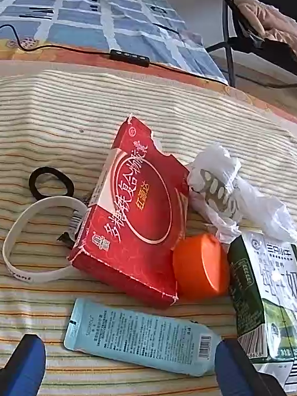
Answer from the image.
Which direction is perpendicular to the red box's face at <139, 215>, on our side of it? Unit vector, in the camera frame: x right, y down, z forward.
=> [0.60, -0.47, -0.65]
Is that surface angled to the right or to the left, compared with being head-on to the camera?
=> right
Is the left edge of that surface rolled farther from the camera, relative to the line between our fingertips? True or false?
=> false
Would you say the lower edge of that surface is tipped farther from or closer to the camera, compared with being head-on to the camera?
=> closer
